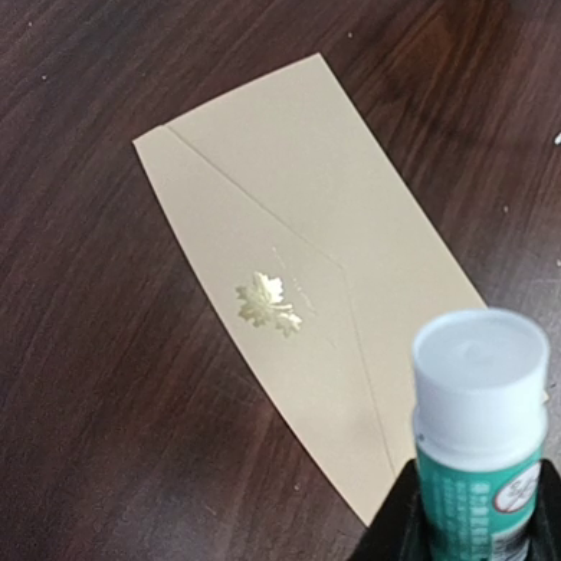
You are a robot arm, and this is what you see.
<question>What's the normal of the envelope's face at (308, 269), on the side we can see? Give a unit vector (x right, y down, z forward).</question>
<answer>[-0.05, -0.17, -0.98]</answer>
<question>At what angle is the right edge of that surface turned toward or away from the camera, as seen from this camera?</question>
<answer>0 deg</answer>
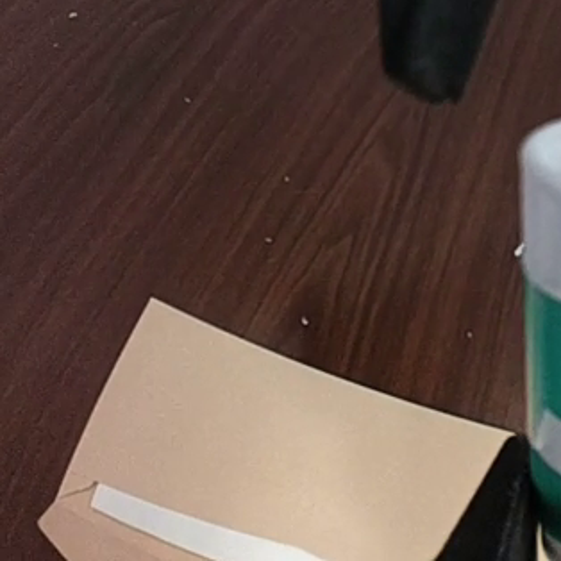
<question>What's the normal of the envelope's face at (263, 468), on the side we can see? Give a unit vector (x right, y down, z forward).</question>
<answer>[-0.07, -0.47, -0.88]</answer>
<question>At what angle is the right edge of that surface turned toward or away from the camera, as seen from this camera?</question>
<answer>8 deg toward</answer>
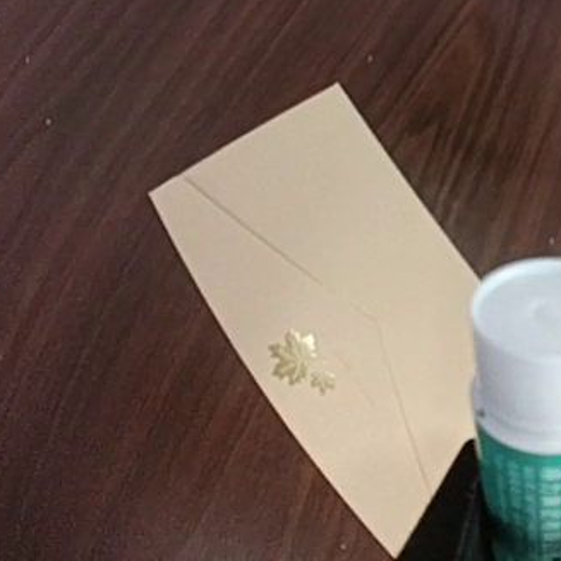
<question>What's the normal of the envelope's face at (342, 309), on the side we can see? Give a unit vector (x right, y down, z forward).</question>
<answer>[-0.16, -0.19, -0.97]</answer>
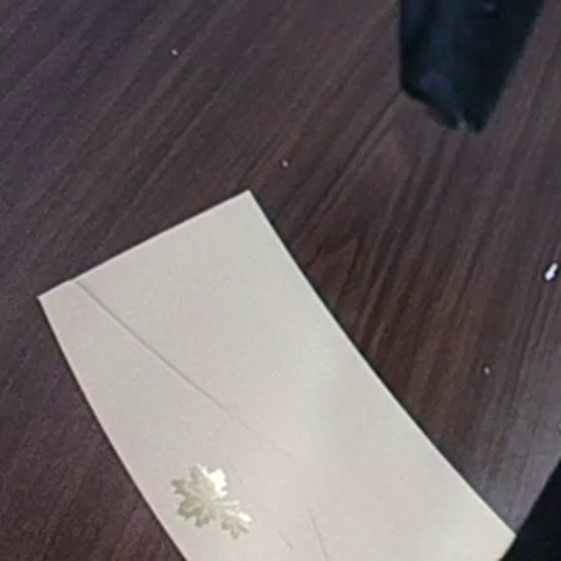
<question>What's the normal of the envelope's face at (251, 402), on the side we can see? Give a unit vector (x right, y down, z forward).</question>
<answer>[-0.02, -0.40, -0.92]</answer>
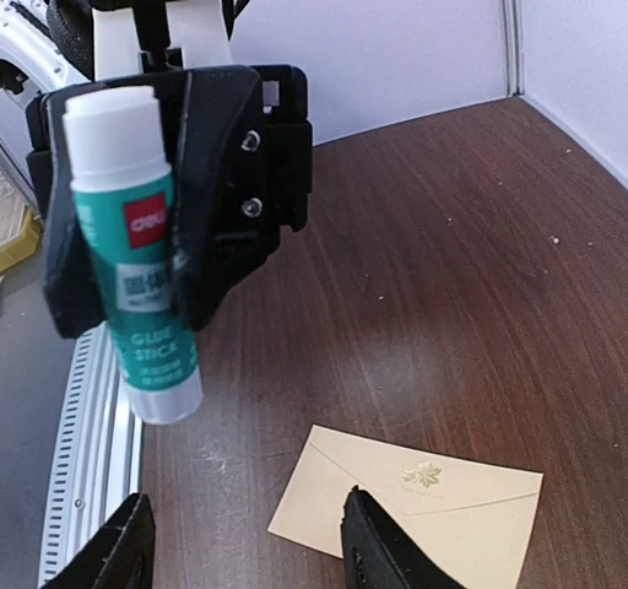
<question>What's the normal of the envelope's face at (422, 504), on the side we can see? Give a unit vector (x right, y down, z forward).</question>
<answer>[-0.20, -0.62, -0.76]</answer>
